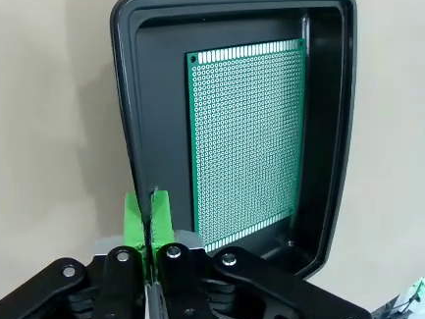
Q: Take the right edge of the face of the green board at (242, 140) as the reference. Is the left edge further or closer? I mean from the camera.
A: closer
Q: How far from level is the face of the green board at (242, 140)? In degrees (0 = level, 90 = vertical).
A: 4 deg
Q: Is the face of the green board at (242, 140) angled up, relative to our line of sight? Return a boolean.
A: false
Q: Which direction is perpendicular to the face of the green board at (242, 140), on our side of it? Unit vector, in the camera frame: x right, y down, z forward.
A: x=0.48, y=0.39, z=-0.79
